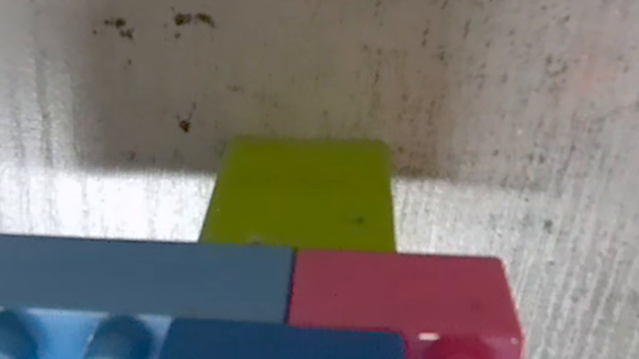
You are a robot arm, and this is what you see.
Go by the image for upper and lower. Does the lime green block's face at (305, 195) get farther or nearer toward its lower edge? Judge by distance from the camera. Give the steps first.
Normal (right, down, forward): [0.02, -0.85, -0.53]
Result: nearer

